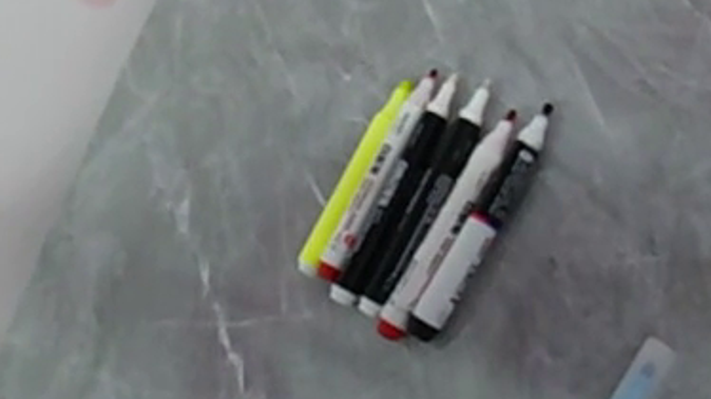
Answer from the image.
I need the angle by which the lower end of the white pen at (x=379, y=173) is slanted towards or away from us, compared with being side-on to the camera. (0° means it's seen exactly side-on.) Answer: towards us by 8°
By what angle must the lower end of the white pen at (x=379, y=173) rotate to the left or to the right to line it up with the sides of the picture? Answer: turn it to the right by 27°
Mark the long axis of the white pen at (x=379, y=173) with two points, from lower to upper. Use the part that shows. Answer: (x=324, y=278) and (x=432, y=69)
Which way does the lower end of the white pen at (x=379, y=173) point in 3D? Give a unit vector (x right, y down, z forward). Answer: x=-0.46, y=0.88, z=-0.09
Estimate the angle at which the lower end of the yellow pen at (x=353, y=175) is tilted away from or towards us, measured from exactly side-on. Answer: towards us by 6°
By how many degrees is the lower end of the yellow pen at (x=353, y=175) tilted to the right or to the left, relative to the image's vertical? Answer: to the left by 29°
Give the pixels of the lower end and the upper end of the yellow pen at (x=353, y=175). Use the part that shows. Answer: (x=301, y=271) and (x=405, y=80)
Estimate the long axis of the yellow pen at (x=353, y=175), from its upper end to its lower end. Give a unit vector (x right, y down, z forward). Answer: x=-0.48, y=0.87, z=-0.08
